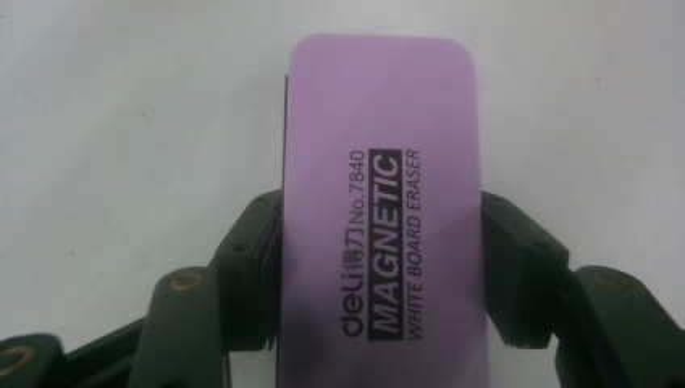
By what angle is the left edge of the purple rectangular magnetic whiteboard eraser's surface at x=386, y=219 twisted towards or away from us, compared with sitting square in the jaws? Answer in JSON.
{"direction": "towards", "degrees": 2}

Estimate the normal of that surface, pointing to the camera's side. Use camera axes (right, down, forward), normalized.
x=0.03, y=-0.16, z=-0.99

